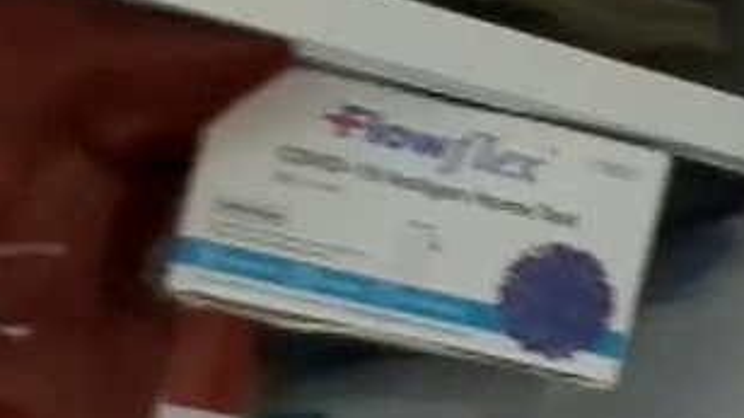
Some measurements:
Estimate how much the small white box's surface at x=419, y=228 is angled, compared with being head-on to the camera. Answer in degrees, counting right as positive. -3
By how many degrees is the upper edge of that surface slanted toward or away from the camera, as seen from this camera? 4 degrees toward
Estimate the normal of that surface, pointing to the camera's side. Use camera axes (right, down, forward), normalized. x=-0.07, y=0.06, z=-1.00
